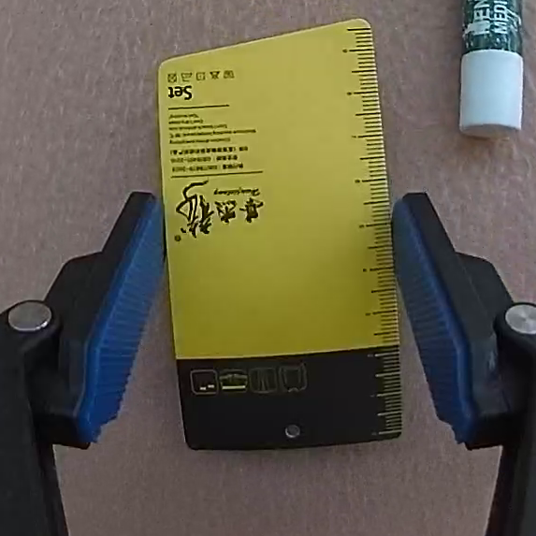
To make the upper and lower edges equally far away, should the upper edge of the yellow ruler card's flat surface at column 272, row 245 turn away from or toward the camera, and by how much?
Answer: Turn it 4 deg away from the camera.
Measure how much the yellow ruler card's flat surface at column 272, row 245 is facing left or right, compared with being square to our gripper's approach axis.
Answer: 6 deg left.
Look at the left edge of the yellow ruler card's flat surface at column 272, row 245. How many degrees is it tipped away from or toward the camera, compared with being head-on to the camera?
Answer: 5 deg away.
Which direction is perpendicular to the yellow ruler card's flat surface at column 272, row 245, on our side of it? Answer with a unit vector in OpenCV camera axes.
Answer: (-0.10, 0.10, -0.99)
